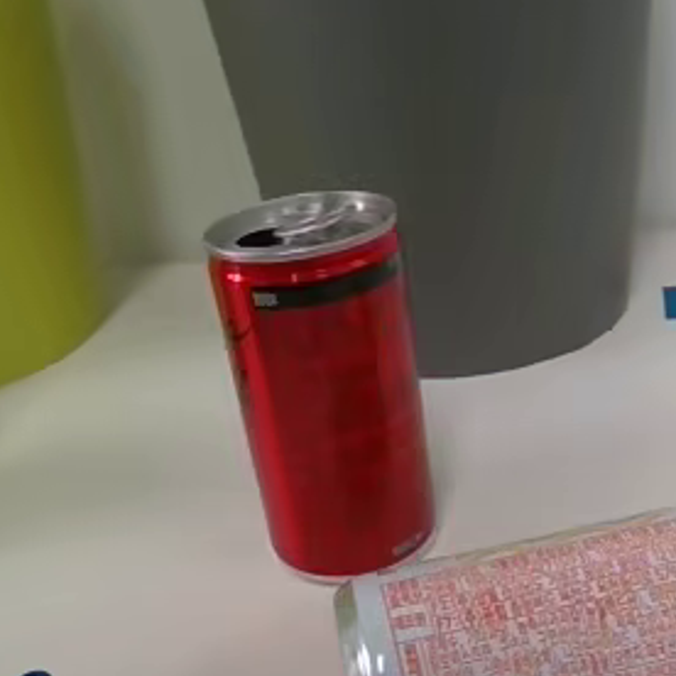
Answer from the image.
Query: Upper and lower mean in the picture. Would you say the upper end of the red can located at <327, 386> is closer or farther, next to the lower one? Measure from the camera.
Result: Closer.
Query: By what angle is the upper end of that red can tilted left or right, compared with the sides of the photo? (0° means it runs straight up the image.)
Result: 10° left.
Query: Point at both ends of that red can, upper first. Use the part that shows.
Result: <293, 195> and <360, 574>
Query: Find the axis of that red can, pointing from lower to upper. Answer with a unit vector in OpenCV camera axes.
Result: (-0.15, -0.91, -0.38)
